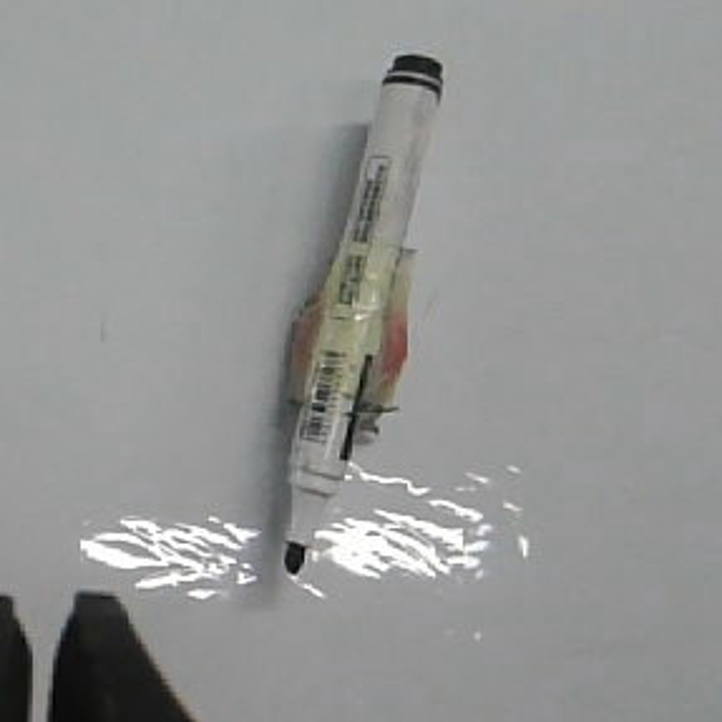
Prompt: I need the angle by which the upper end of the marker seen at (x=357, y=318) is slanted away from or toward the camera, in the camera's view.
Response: 8 degrees away

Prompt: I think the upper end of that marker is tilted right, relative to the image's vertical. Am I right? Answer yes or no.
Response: yes

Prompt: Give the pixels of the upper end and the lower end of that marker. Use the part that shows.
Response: (x=423, y=56) and (x=294, y=573)

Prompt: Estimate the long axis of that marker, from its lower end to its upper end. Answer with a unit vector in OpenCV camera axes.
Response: (0.23, -0.97, 0.10)

